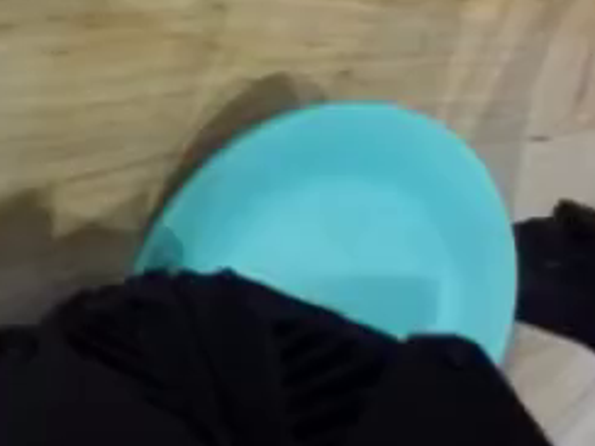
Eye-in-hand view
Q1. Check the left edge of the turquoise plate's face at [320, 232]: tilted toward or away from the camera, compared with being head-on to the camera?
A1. toward the camera

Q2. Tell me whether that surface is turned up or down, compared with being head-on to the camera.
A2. down

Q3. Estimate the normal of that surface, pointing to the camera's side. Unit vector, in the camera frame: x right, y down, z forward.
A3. x=0.58, y=0.28, z=-0.76

